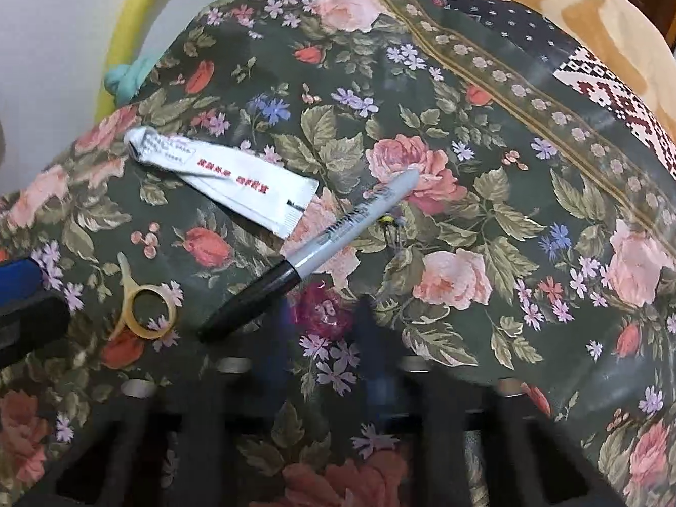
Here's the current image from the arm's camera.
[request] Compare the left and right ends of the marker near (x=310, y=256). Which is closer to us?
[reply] left
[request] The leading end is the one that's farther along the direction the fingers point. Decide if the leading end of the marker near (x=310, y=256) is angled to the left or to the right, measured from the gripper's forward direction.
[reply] right
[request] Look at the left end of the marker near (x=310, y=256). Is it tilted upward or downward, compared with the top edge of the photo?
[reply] down
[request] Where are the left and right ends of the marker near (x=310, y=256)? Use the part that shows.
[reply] (x=200, y=338) and (x=419, y=172)
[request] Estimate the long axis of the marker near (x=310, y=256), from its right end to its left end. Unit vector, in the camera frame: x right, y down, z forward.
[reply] x=-0.73, y=0.58, z=-0.37
